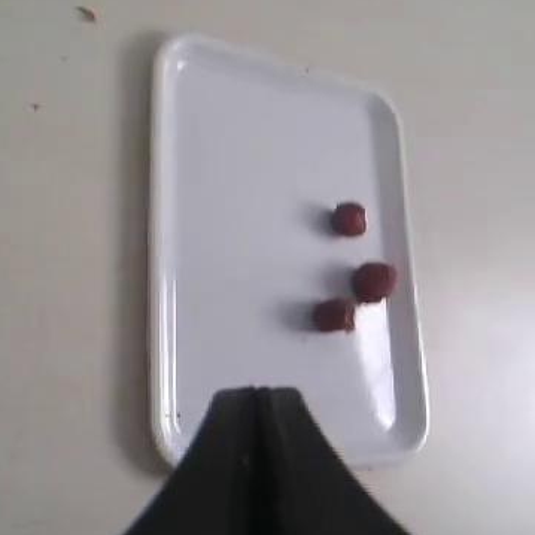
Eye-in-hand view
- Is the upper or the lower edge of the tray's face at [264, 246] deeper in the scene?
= upper
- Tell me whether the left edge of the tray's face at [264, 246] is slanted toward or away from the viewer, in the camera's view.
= toward
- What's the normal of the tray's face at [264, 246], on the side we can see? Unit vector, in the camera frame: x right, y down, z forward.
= x=0.55, y=-0.21, z=-0.81
